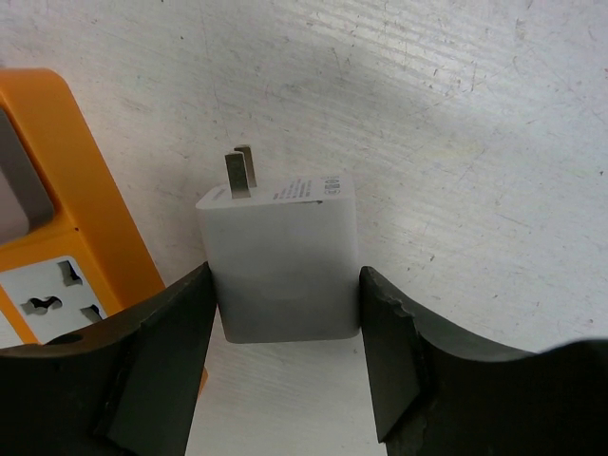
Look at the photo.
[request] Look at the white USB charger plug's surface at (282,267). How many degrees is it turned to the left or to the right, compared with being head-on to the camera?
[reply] to the left by 7 deg
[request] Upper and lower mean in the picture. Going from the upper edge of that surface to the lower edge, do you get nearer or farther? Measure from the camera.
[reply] farther
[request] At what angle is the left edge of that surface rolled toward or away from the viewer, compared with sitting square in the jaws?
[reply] away from the viewer by 3 deg
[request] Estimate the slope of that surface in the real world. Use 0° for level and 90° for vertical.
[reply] 1 deg
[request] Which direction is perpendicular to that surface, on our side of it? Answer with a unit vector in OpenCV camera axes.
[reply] x=-0.05, y=0.36, z=-0.93
